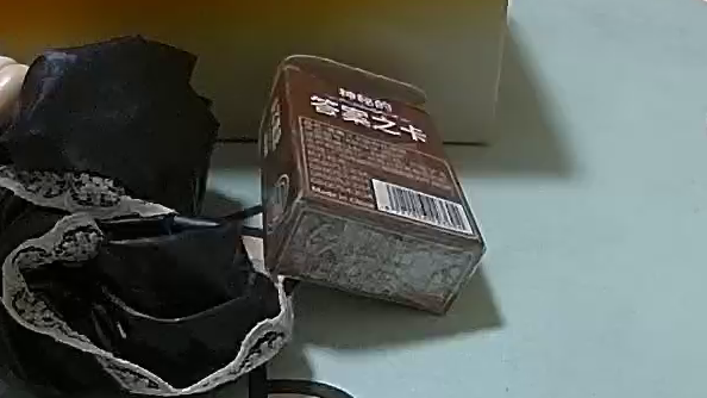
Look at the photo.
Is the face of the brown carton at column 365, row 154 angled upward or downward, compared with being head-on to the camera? Up.
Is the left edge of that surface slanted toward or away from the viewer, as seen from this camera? Toward.
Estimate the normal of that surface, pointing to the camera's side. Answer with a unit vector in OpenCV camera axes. x=0.34, y=-0.76, z=-0.55
